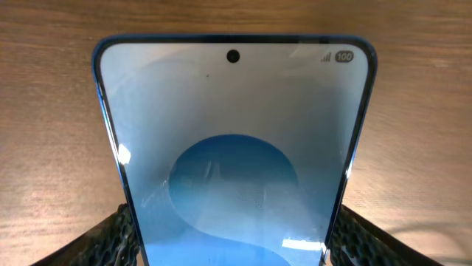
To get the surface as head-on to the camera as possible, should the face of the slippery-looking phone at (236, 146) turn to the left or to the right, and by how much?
Turn it right by 2 degrees.
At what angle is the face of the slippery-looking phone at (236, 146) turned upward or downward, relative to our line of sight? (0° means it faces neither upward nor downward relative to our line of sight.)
Down by 28 degrees.
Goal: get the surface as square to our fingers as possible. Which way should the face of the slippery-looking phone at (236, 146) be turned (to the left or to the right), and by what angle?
Turn it right by 1 degree.
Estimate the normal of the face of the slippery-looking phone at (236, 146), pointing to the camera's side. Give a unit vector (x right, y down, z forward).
(-0.03, 0.41, -0.91)
